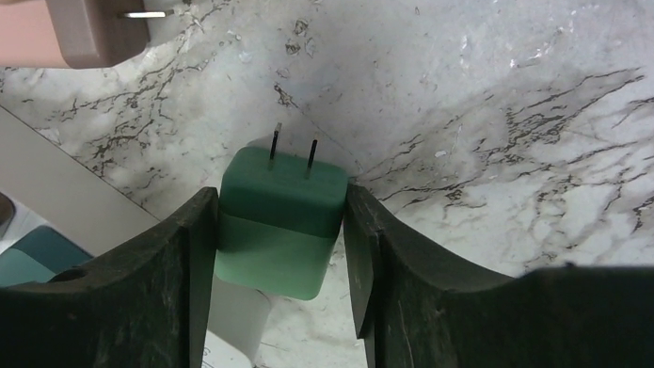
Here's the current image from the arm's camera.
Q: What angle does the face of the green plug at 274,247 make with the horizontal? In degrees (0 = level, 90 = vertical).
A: 4 deg
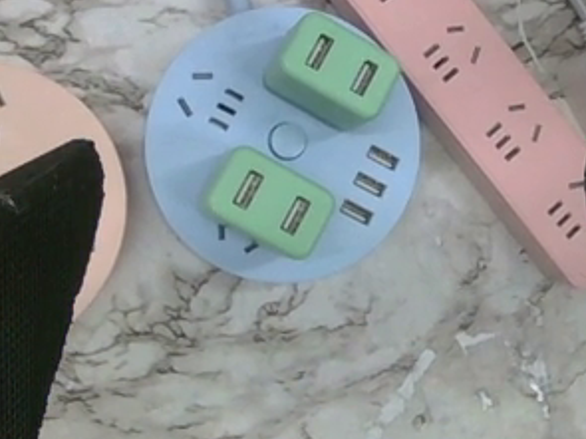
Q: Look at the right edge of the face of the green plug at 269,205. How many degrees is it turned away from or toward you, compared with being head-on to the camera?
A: away from me by 8 deg
